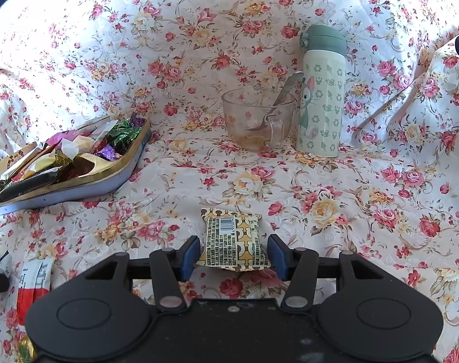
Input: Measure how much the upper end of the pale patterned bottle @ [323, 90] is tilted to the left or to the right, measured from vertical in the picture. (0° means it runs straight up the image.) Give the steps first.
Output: Ends: upper [325, 25]; lower [315, 155]
Result: 4° right
